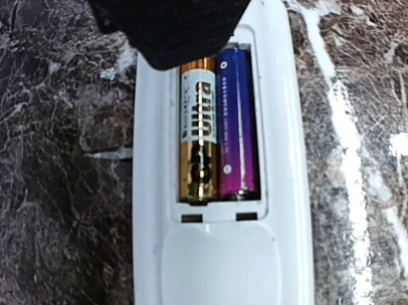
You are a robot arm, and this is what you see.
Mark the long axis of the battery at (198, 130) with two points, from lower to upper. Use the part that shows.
(196, 204) and (200, 57)
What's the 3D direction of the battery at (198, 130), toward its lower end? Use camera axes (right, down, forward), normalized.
x=-0.02, y=0.96, z=-0.28
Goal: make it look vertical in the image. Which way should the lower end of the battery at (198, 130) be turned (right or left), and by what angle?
Turn it 2 deg right.
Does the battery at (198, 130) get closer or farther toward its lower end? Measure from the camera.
Closer.
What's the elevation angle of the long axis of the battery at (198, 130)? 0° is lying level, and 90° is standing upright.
1 deg.
